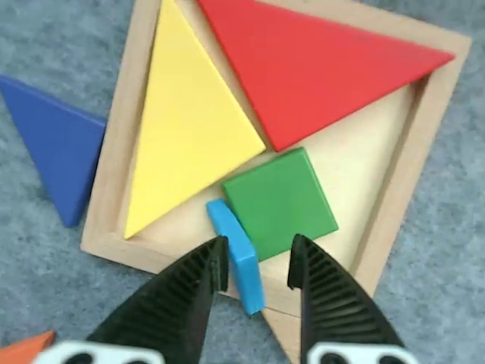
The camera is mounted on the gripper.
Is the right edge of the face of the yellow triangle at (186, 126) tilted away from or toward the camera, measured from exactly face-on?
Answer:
toward
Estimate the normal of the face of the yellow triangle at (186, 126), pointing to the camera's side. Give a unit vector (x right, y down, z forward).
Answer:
x=-0.11, y=0.14, z=-0.98
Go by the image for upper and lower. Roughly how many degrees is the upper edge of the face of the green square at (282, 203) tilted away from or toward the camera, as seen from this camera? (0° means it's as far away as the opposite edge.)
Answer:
12° toward
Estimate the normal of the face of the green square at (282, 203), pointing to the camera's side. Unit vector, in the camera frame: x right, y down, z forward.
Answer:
x=-0.08, y=0.15, z=-0.98
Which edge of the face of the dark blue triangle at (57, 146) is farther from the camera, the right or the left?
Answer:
left
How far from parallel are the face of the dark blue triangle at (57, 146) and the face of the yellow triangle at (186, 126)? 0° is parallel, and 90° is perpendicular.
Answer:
3°
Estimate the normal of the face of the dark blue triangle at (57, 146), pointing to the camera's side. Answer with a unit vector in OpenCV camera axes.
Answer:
x=-0.07, y=0.17, z=-0.98
